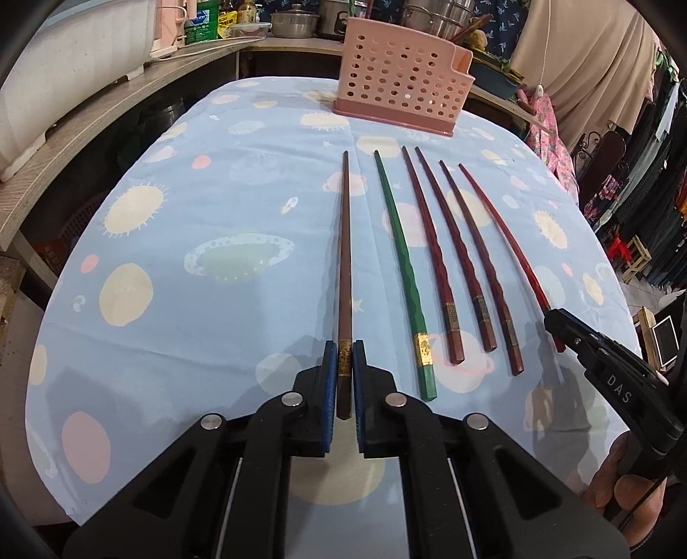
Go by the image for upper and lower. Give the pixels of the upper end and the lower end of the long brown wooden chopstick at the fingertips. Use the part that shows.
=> [345, 151] and [344, 419]
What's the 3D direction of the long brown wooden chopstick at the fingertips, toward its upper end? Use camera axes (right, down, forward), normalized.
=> [0.01, -0.79, 0.62]
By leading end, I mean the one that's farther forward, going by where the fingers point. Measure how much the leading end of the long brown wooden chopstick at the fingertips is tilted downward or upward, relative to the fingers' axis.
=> 36° upward
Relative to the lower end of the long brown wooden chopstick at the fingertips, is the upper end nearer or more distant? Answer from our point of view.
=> More distant
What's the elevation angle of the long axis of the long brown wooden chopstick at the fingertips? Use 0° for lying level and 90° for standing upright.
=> 5°
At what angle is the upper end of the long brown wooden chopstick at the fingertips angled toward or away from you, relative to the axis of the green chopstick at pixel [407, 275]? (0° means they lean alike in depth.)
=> 6° away from me
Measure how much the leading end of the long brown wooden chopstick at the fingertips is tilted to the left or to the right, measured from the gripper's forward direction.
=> 0°
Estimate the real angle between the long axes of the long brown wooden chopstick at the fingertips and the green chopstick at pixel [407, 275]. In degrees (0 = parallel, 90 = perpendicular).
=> 7°
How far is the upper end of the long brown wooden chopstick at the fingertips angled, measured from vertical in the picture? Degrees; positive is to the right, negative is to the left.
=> 0
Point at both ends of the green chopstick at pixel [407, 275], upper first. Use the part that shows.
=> [375, 150] and [429, 401]
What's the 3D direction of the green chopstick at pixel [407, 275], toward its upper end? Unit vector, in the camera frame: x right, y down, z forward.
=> [-0.05, -0.84, 0.54]
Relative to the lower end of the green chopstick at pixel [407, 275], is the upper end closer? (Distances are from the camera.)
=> Nope
